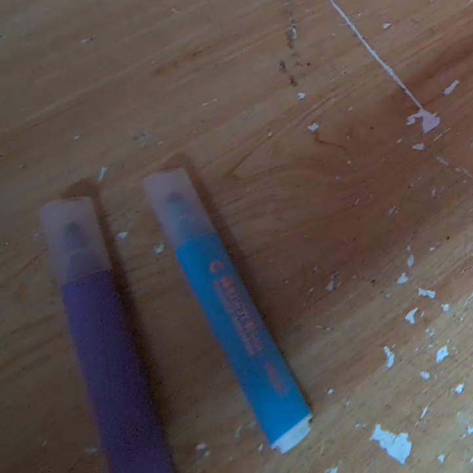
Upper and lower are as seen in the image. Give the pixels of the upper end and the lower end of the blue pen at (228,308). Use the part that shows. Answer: (157,173) and (298,442)
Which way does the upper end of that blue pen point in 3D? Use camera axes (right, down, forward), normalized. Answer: x=-0.44, y=-0.84, z=0.31
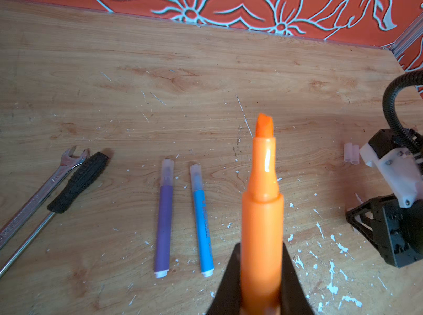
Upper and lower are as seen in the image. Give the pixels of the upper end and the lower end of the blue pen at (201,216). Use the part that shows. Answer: (195,164) and (208,276)
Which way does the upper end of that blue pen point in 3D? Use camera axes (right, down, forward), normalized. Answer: x=-0.14, y=-0.91, z=0.40
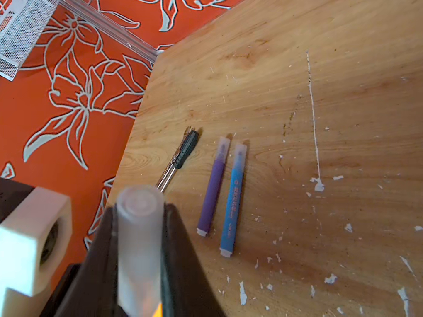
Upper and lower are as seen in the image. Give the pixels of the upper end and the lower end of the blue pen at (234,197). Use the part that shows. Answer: (241,144) and (225,256)
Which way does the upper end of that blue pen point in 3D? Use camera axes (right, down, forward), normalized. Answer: x=0.23, y=-0.93, z=0.28
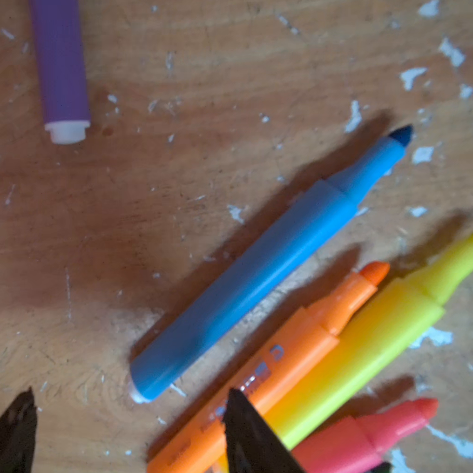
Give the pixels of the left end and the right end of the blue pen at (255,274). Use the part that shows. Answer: (128,392) and (412,126)
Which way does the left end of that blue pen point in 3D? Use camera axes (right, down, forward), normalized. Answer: x=-0.71, y=0.71, z=0.07
